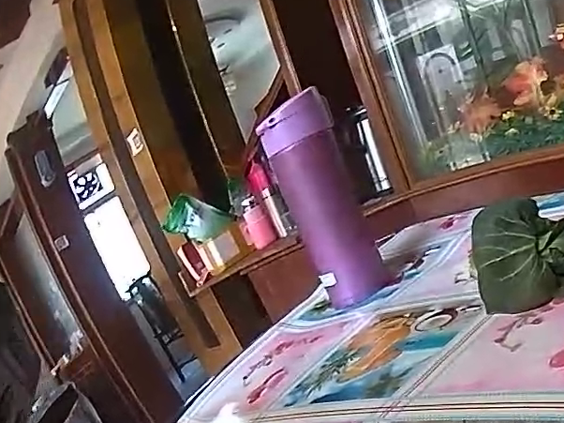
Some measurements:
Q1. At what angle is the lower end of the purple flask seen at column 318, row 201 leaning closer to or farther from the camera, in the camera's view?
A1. Farther by 2°

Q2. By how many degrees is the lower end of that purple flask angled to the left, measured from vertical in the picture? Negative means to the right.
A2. -25

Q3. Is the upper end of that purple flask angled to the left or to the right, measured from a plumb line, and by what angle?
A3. Left by 2°

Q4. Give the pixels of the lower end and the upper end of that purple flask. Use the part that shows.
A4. column 365, row 299 and column 276, row 105

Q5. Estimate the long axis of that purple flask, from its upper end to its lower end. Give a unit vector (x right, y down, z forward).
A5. x=0.47, y=0.88, z=0.02

